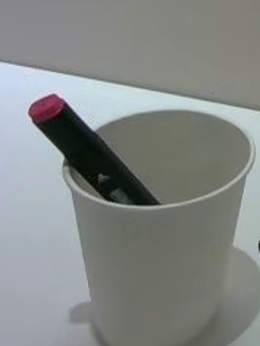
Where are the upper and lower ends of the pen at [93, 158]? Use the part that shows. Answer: [36, 101] and [146, 213]
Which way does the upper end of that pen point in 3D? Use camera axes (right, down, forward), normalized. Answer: (-0.58, -0.66, -0.47)
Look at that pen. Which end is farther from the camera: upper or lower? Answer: Lower.
